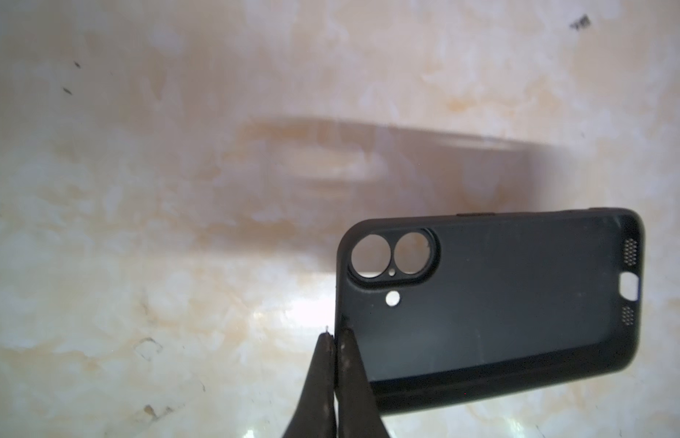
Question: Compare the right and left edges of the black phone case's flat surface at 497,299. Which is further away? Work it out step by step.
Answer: Normal (right, down, forward): (0.23, 0.15, -0.96)
Result: right

